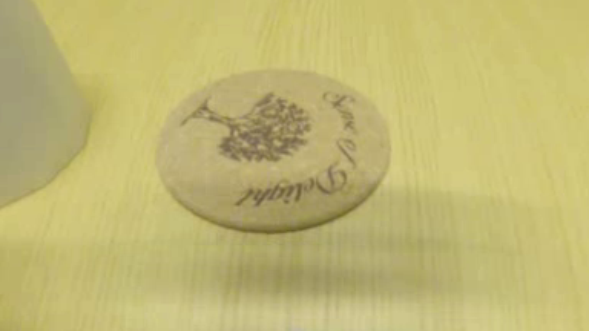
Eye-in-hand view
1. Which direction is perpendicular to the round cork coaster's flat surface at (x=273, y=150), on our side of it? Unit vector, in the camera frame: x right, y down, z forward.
[0.01, -0.61, -0.79]
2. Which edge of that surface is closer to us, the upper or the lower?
Lower
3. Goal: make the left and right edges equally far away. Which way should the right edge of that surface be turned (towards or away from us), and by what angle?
Turn it away from us by 2 degrees
